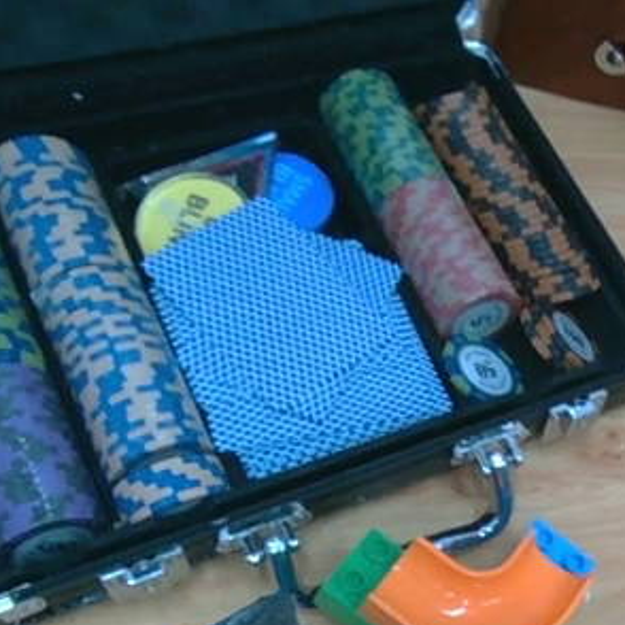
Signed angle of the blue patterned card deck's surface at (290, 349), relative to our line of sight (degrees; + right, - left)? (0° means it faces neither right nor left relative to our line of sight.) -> 1
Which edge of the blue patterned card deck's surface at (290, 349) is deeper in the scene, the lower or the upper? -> the upper edge
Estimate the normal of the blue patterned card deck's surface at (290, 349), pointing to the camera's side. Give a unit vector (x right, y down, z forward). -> x=0.03, y=-0.54, z=-0.84
